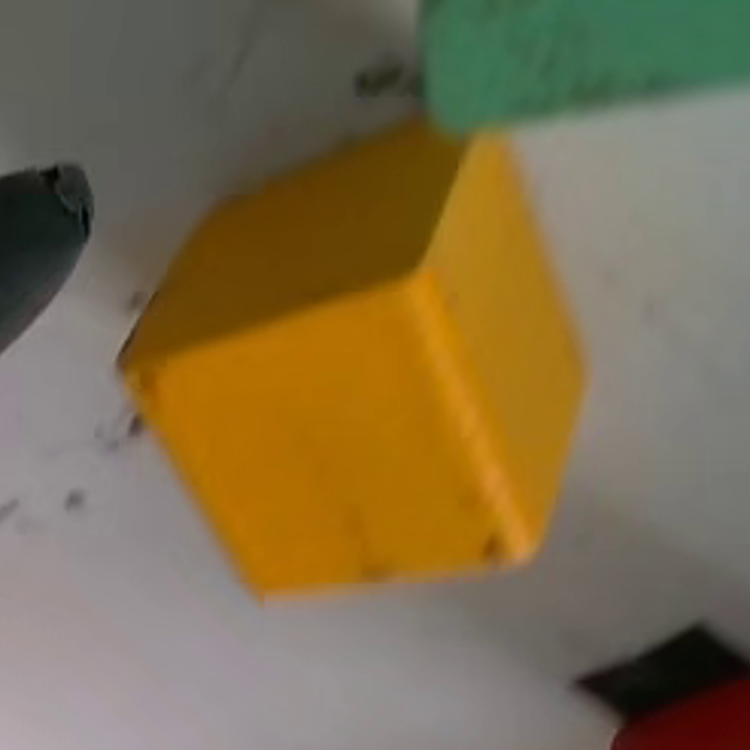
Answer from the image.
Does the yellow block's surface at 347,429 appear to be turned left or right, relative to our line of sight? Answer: left
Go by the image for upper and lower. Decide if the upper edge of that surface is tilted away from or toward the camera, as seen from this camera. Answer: toward
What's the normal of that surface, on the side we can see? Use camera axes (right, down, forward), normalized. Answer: x=-0.23, y=0.56, z=-0.79
